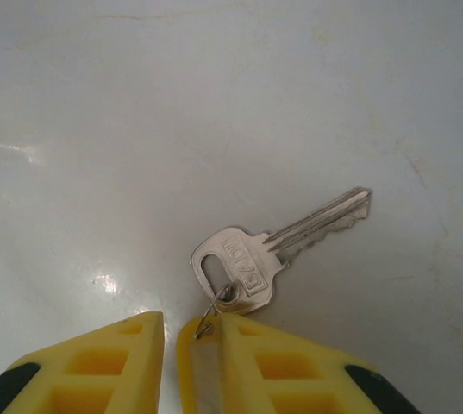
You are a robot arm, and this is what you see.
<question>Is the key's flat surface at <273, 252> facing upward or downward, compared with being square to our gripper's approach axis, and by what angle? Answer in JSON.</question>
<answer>{"direction": "up", "degrees": 32}</answer>
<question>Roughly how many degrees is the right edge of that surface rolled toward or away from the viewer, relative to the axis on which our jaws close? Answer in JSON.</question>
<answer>{"direction": "toward", "degrees": 20}</answer>
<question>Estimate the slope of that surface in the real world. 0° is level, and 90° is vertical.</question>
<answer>0°</answer>
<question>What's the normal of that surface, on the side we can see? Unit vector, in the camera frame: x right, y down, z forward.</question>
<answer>x=-0.23, y=-0.08, z=-0.97</answer>
